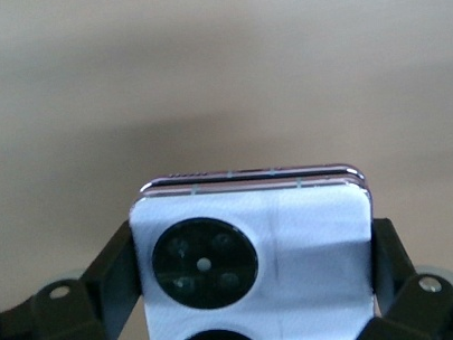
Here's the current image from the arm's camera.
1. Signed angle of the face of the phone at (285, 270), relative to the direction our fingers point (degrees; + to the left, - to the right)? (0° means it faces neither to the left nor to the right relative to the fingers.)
-4
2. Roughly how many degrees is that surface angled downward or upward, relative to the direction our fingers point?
Downward by 4 degrees.
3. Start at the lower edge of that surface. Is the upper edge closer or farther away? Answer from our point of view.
Closer.
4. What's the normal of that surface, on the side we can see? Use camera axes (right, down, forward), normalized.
(-0.04, 0.40, -0.92)
